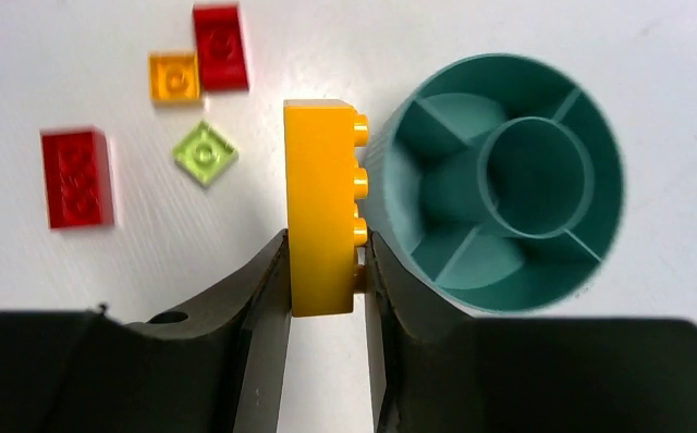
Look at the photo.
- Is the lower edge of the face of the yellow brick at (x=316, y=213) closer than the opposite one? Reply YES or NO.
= NO
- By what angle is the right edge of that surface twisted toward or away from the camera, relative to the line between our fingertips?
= Away by 6°
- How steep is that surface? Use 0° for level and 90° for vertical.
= 17°
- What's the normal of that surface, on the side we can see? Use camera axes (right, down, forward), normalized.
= [0.10, 0.27, -0.96]
